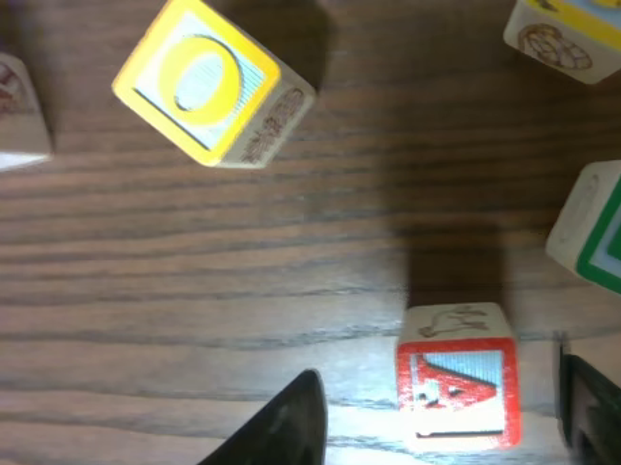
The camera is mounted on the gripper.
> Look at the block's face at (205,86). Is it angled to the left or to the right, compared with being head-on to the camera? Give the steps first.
Normal (right, down, forward): (-0.28, 0.14, -0.95)
Result: To the left
